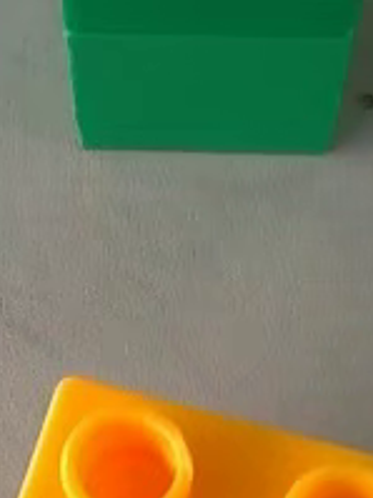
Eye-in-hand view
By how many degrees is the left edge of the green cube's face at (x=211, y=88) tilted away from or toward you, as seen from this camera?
away from me by 2 degrees
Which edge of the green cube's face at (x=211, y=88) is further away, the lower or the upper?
the lower edge
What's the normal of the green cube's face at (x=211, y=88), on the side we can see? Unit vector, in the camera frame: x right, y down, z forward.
x=-0.04, y=0.80, z=-0.60
